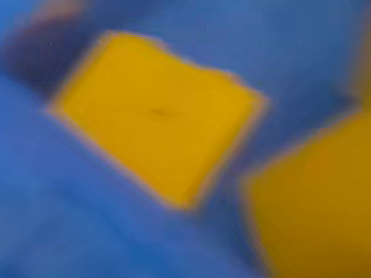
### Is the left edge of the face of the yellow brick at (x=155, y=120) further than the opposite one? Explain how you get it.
Normal (right, down, forward): [0.51, -0.47, -0.72]
Result: no

